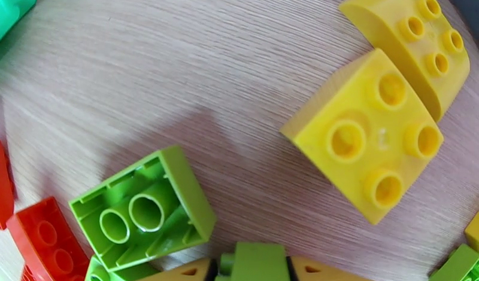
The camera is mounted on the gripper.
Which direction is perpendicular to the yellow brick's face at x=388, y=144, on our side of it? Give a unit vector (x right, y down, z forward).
(-0.11, 0.08, -0.99)
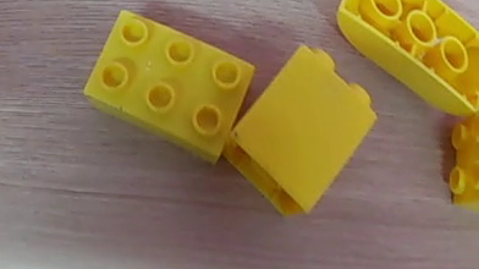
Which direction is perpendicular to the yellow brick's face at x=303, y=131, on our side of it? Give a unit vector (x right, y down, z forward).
(0.12, -0.19, -0.97)
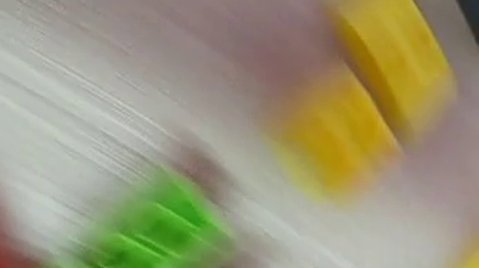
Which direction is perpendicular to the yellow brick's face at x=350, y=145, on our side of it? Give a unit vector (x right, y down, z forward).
(0.23, 0.00, -0.97)
